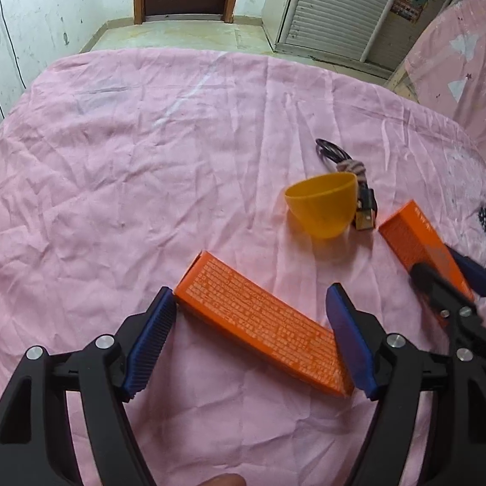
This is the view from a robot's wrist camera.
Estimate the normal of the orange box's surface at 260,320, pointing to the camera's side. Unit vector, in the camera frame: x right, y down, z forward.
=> [0.22, -0.47, -0.85]
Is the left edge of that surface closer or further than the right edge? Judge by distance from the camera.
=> Closer.
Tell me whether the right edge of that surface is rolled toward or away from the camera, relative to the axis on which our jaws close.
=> Away.
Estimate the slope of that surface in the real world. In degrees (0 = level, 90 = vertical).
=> 8 degrees.
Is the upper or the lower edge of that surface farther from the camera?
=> Upper.
